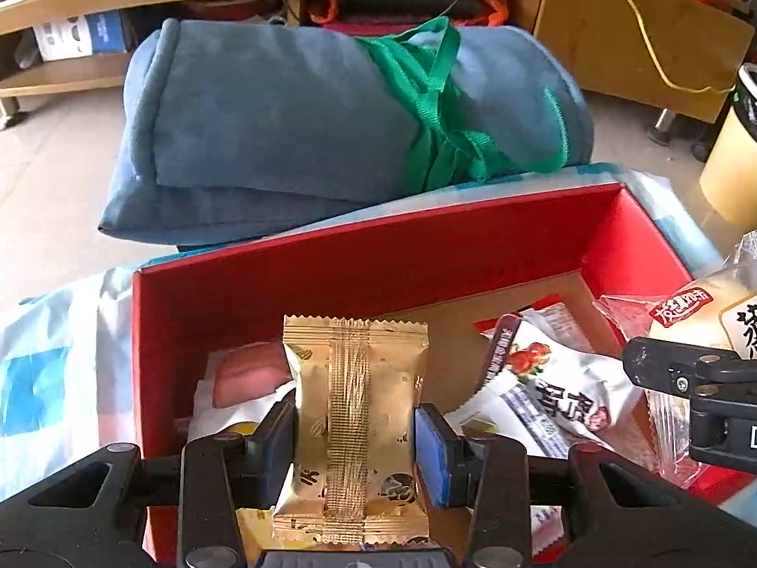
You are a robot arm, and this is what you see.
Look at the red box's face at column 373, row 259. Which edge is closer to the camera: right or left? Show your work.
Normal (right, down, forward): x=0.29, y=0.69, z=-0.67
Result: The left edge.
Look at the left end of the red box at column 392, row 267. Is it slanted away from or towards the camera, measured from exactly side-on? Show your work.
Ends: left column 105, row 324; right column 678, row 217
Axis, right to left (right, down, forward): x=-0.96, y=0.19, z=-0.20
Result: Towards the camera.
